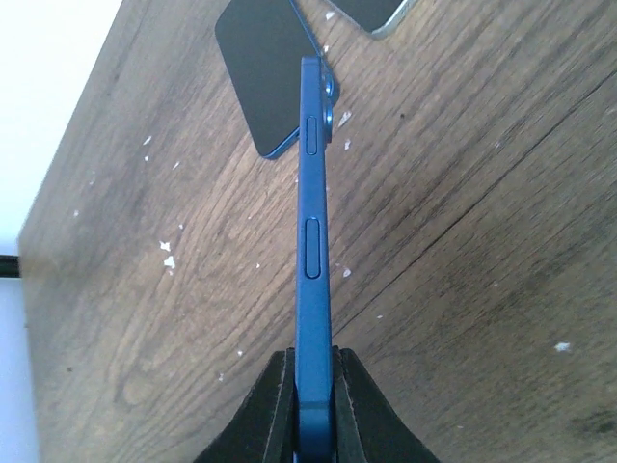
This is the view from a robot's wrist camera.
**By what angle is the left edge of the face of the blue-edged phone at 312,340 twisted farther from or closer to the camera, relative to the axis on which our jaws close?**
2° closer.

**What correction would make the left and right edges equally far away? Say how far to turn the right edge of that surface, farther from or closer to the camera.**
Turn it 1° closer to the camera.

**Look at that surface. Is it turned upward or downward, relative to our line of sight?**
Up.

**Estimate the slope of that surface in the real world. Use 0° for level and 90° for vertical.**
45°.

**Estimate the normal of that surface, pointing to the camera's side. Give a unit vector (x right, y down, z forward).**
x=0.01, y=-0.52, z=-0.85

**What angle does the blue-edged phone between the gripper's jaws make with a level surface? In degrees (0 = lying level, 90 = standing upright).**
16°.

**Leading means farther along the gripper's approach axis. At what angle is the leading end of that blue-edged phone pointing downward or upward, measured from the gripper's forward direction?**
34° up.

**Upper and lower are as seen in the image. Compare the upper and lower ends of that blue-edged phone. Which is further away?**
Upper.

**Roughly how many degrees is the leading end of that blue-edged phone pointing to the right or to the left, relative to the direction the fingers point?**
1° right.

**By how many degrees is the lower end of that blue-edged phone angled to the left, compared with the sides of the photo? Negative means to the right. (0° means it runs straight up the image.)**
0

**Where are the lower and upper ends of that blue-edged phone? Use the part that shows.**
311,461 and 314,57

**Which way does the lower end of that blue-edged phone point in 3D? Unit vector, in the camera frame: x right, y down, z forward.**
x=-0.01, y=0.86, z=-0.52

